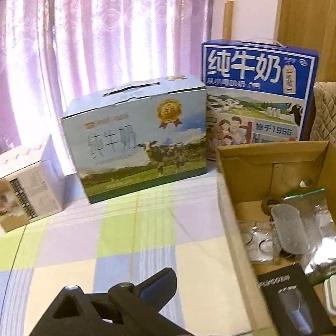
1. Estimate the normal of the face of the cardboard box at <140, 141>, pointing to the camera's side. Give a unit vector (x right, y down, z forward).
x=0.19, y=0.53, z=-0.83
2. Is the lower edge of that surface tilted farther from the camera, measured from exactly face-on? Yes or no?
yes
